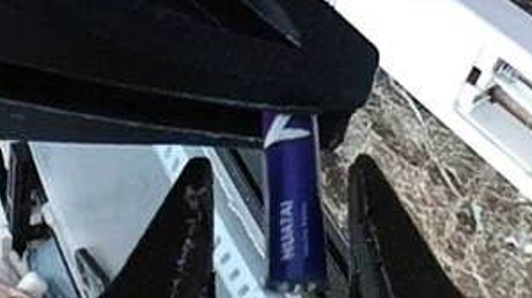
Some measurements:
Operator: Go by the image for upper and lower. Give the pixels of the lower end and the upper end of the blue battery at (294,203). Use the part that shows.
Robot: (299,293) and (290,113)
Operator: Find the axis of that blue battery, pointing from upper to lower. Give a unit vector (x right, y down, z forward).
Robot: x=0.02, y=0.88, z=-0.48
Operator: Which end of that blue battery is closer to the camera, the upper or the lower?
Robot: the lower end
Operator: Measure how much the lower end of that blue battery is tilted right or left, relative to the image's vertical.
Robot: 3 deg right
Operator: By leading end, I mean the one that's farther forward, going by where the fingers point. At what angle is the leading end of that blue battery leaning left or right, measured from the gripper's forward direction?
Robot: 2 deg left
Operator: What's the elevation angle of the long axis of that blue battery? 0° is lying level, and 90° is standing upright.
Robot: 29 deg
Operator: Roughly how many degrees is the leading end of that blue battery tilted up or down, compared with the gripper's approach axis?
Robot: 10 deg up
